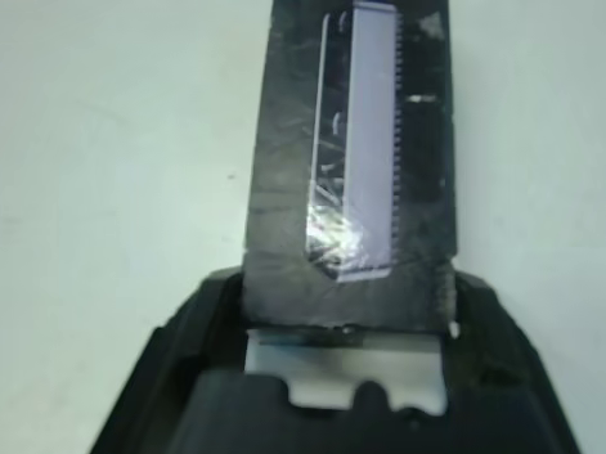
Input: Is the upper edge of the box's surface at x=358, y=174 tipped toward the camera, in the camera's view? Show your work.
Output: Normal (right, down, forward): (-0.14, -0.42, -0.90)
Result: No
